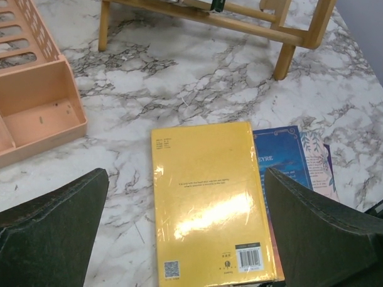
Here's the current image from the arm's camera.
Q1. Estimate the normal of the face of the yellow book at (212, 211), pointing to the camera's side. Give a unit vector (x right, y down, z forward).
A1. x=0.01, y=-0.32, z=-0.95

